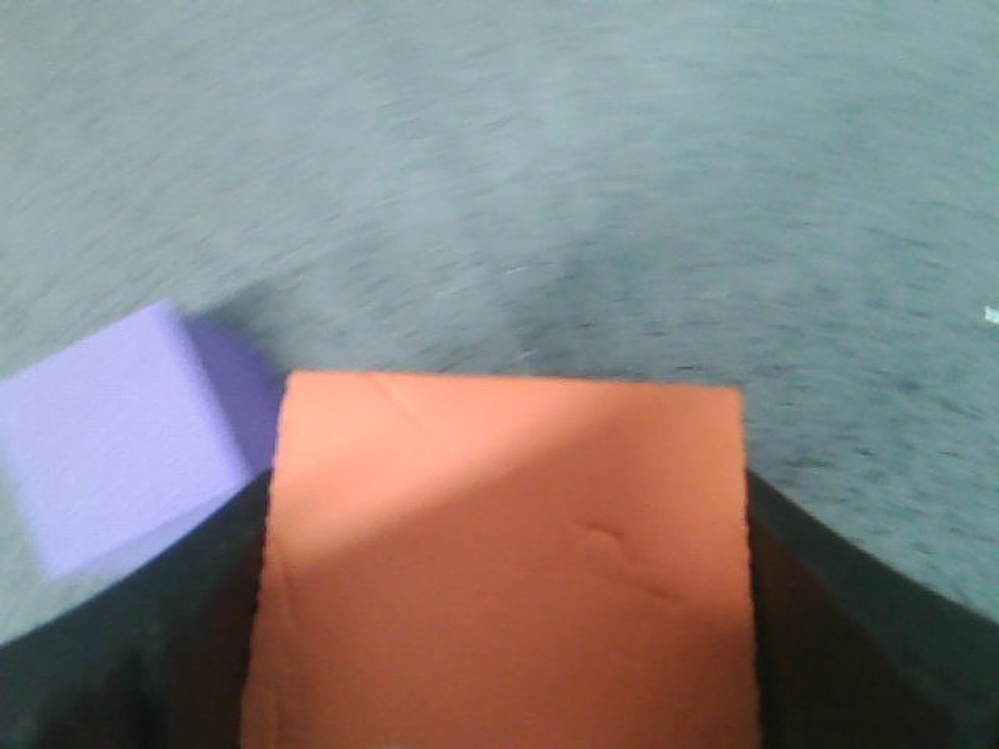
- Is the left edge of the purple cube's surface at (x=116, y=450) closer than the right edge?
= No.
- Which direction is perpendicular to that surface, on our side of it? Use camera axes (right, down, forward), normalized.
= (-0.15, -0.17, -0.97)
